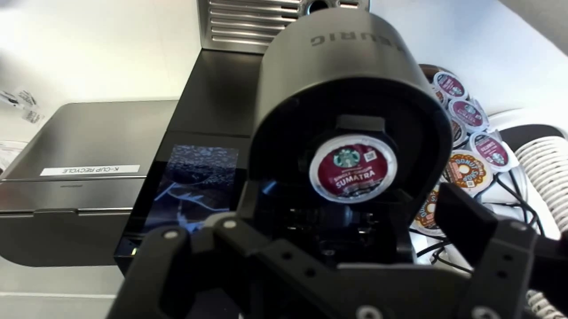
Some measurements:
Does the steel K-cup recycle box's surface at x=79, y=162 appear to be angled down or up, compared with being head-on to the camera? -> up
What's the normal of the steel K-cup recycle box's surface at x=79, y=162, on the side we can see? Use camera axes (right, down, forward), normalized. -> (-0.05, -0.72, -0.69)
